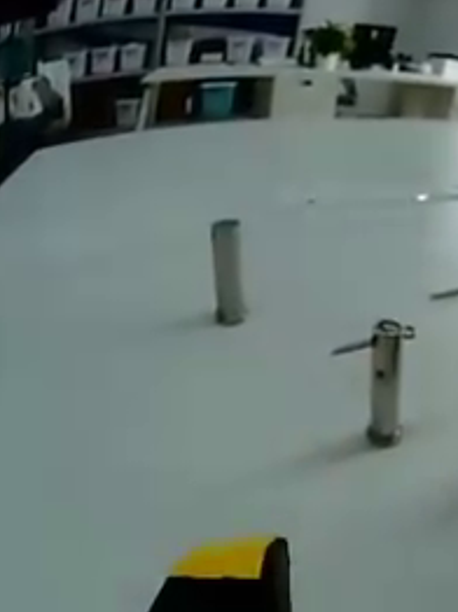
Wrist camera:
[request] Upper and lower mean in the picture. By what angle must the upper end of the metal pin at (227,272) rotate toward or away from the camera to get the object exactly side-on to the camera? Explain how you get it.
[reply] Ends: upper (225,220); lower (231,324)
Axis, lower to upper (right, down, forward): x=-0.09, y=-0.89, z=-0.45
Result: Turn it 23 deg away from the camera.
